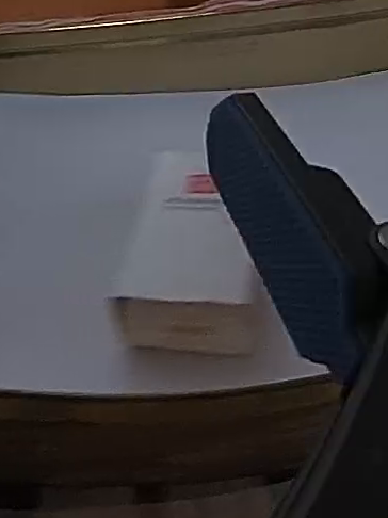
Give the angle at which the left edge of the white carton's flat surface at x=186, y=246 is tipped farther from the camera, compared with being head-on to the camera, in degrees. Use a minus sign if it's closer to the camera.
-2

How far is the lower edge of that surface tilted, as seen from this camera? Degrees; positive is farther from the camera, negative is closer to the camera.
-45

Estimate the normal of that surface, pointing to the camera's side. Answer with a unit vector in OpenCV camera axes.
(0.03, -0.69, -0.72)

